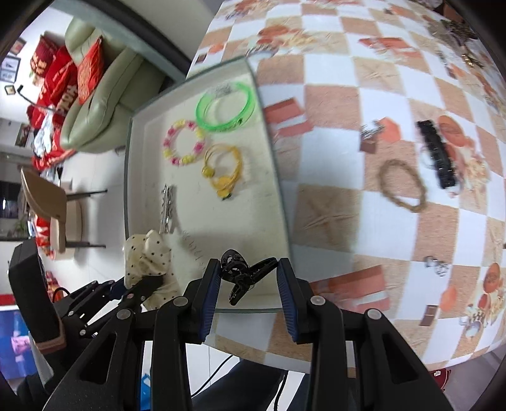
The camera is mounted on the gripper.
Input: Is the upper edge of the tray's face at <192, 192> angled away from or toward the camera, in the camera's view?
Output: away
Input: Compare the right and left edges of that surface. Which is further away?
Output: left
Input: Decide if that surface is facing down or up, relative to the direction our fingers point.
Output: up
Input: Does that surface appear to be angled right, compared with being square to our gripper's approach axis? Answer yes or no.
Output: no
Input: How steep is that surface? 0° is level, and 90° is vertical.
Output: 1°
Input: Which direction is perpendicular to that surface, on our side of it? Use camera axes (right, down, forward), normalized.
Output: (-0.32, -0.11, -0.94)
